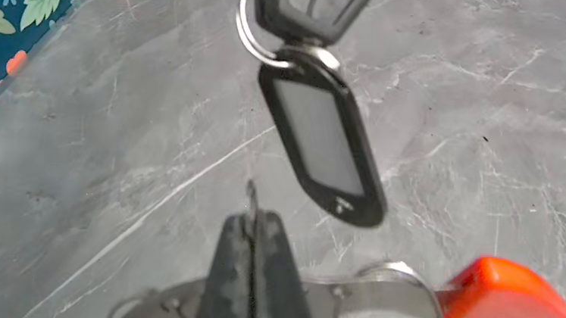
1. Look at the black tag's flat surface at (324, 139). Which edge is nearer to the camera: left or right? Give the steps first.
Normal (right, down, forward): x=-0.38, y=0.77, z=-0.51
Result: Right.
